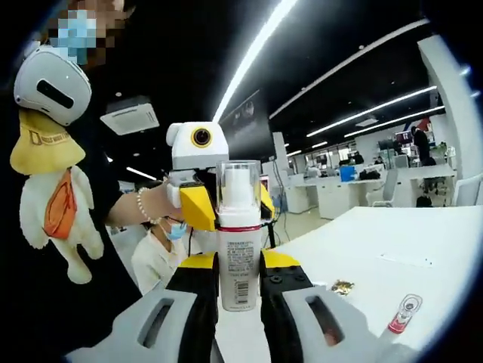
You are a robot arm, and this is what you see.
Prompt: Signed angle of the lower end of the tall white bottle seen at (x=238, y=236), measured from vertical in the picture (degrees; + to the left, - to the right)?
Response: -2

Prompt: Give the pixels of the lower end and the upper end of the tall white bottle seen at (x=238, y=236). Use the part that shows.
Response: (x=241, y=311) and (x=236, y=161)

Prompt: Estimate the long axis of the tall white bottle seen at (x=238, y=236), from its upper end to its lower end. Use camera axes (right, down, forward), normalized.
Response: (0.03, 1.00, -0.02)

